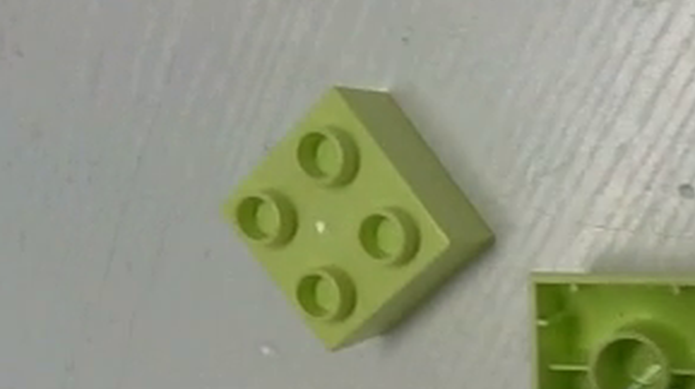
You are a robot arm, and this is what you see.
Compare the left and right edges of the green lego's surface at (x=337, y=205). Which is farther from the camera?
Left
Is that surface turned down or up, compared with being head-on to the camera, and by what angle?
4 deg down
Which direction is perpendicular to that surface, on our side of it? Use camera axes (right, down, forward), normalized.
(-0.46, 0.04, -0.88)
